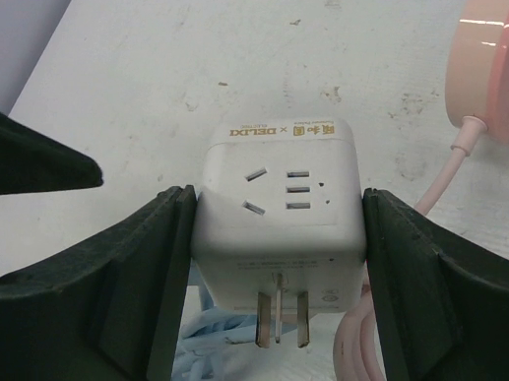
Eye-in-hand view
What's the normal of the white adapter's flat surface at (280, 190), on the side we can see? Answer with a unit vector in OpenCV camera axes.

(-0.14, -0.58, -0.80)

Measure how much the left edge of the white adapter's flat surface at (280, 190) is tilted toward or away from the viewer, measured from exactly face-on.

7° away from the viewer

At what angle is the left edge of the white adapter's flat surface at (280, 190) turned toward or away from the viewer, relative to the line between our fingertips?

5° away from the viewer

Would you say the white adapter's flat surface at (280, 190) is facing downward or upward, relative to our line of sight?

Upward

